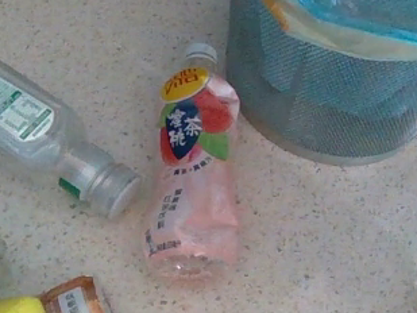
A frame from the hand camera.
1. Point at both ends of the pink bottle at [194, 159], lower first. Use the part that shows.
[189, 278] and [199, 43]
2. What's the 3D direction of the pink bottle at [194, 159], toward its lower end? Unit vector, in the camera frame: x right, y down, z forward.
(-0.02, 0.85, -0.52)
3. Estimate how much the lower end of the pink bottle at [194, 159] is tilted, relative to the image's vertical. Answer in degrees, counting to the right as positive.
-2
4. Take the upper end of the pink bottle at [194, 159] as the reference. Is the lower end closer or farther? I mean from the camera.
closer
